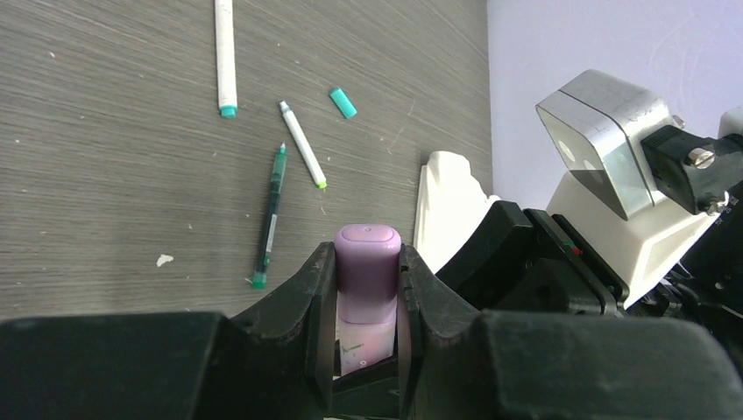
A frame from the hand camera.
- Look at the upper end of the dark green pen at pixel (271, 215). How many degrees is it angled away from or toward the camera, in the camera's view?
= 12° away
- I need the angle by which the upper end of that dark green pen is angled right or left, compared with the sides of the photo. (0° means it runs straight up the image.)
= 10° right
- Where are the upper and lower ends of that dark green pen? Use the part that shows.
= (283, 143) and (258, 288)
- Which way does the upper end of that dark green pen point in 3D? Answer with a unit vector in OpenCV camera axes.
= [0.10, -0.96, 0.25]
